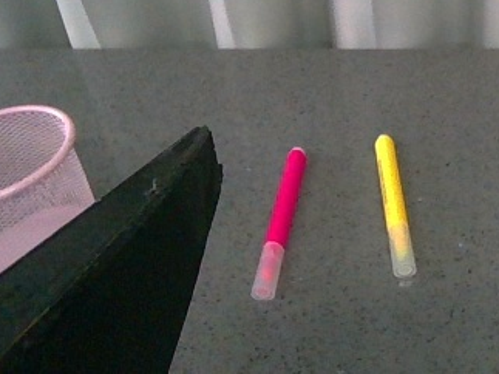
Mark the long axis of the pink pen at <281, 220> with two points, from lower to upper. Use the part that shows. <261, 300> and <299, 147>
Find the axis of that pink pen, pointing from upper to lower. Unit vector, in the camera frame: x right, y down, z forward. (-0.22, 0.72, -0.66)
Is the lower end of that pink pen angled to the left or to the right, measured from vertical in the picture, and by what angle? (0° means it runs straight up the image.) 14 deg left
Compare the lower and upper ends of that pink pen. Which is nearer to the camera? lower
